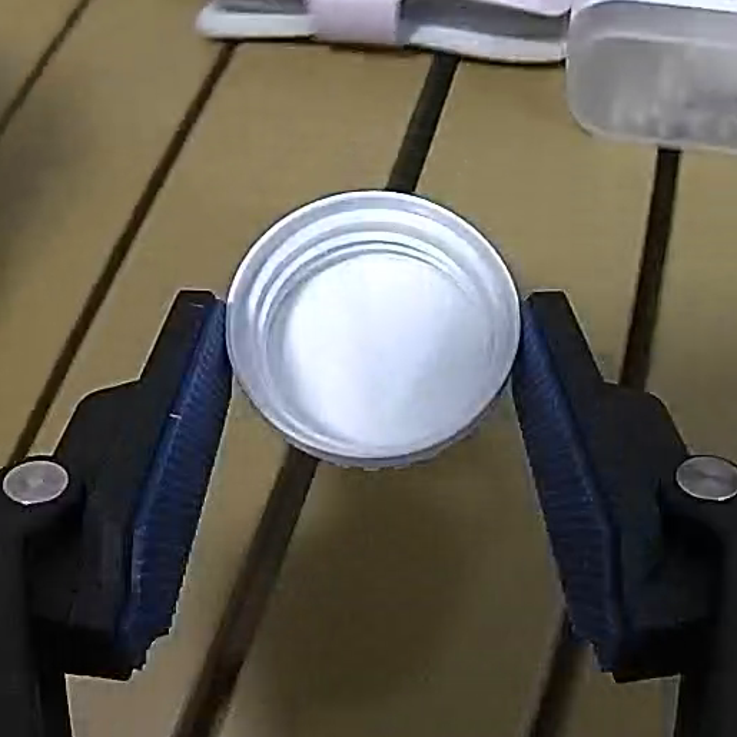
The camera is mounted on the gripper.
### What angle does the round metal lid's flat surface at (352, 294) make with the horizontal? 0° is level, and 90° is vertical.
10°

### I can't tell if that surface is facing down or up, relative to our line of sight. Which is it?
up

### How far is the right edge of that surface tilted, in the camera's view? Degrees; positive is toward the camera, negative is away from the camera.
8

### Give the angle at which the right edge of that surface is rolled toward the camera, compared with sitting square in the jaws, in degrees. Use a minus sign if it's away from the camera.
7

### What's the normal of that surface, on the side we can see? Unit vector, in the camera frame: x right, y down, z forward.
[-0.11, -0.21, -0.97]

